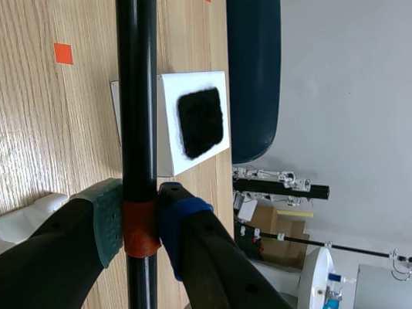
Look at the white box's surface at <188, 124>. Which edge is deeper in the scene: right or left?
right
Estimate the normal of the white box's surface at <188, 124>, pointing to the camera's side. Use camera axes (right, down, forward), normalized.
x=0.82, y=0.05, z=-0.57
